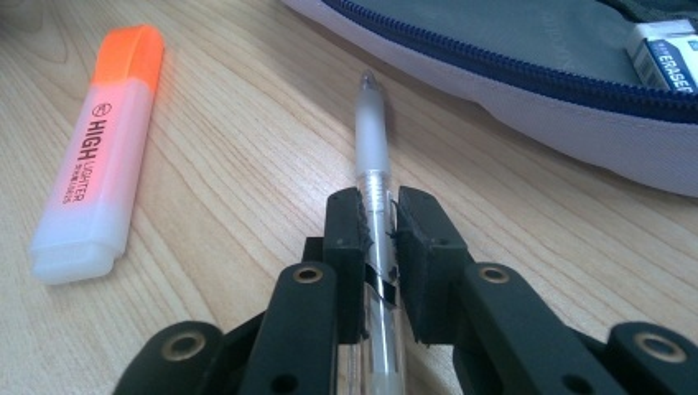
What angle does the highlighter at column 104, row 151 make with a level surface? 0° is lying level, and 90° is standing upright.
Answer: 0°
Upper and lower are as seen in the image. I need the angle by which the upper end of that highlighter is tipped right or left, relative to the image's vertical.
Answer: 14° right
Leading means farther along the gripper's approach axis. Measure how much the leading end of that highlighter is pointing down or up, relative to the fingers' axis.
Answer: 39° up
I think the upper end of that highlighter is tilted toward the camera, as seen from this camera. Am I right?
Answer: nope
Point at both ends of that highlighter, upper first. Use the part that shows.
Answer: column 138, row 21 and column 70, row 285
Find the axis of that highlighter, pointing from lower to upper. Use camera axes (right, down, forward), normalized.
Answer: (-0.17, -0.83, 0.53)
